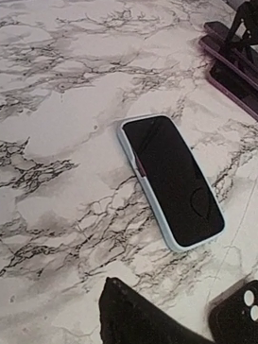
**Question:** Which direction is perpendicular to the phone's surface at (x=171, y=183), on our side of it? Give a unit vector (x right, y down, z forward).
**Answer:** (0.35, -0.51, -0.79)

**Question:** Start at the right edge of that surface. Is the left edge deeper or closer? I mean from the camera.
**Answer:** Closer.

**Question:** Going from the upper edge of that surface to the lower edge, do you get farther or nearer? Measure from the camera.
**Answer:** Nearer.

